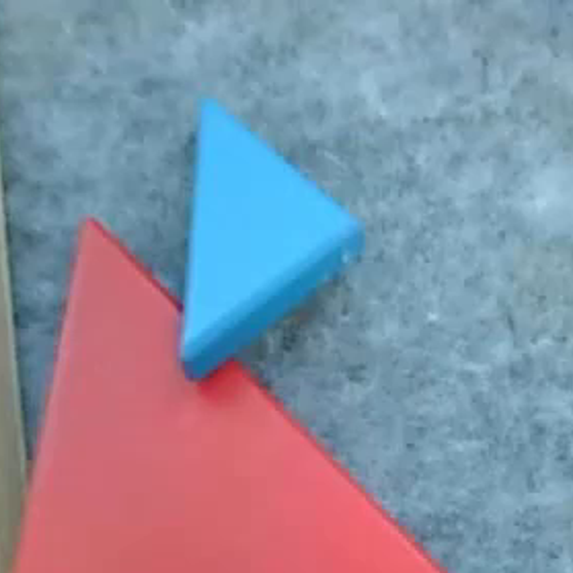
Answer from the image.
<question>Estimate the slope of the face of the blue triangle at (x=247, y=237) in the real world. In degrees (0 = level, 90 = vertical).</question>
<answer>13°.</answer>
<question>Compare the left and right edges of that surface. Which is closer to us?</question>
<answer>The right edge.</answer>
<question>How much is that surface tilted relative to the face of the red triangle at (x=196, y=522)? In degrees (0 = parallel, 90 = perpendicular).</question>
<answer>1°.</answer>
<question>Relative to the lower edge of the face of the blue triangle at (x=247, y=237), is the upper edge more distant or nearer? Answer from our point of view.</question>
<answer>More distant.</answer>
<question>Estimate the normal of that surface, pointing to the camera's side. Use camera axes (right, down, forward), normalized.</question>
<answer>(-0.21, -0.49, -0.85)</answer>
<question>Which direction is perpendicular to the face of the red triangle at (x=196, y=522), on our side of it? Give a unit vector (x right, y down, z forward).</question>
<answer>(-0.22, -0.48, -0.85)</answer>
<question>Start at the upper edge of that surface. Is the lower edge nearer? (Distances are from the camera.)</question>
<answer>Yes.</answer>
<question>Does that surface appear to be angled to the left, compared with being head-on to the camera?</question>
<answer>Yes.</answer>
